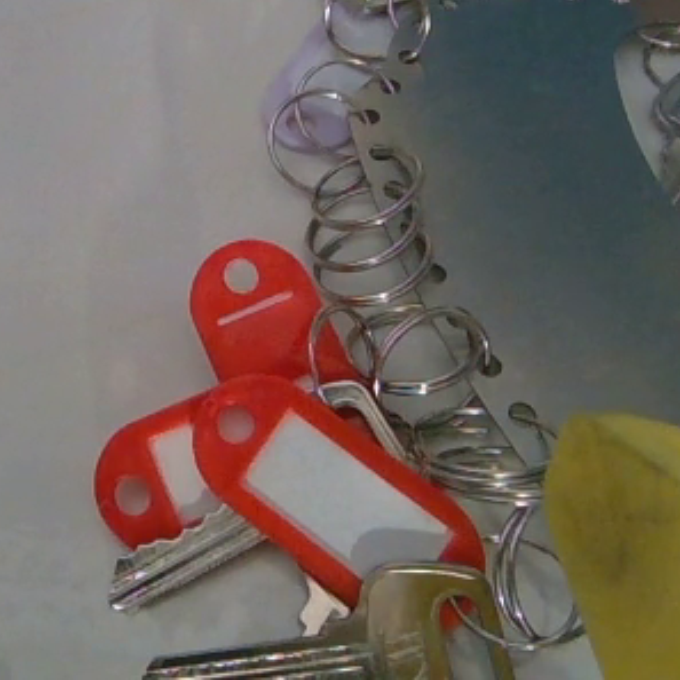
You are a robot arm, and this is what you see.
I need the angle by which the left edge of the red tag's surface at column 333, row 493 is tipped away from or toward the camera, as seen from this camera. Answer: 5° toward
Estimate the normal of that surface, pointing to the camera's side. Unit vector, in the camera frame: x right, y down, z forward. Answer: x=0.10, y=-0.17, z=-0.98
